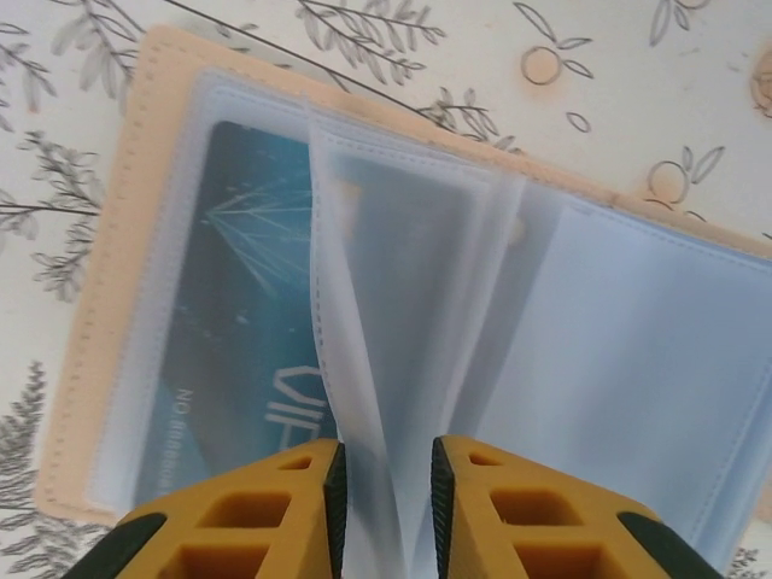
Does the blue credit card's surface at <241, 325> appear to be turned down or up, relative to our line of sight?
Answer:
down
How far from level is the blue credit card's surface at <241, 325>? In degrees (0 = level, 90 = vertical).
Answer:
5°
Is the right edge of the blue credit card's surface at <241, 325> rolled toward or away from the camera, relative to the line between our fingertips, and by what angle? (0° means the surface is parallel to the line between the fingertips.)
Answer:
toward by 1°
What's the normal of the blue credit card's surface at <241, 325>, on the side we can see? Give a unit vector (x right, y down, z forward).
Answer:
[-0.02, 0.15, -0.99]
